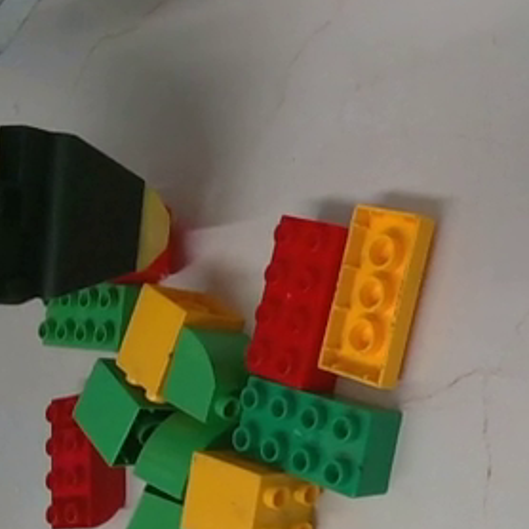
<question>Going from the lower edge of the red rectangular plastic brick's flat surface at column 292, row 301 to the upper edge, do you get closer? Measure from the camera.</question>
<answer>no</answer>
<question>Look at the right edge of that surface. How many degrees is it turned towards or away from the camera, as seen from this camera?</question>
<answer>40° towards</answer>
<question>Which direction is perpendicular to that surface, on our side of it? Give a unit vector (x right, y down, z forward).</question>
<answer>x=-0.66, y=-0.17, z=-0.74</answer>
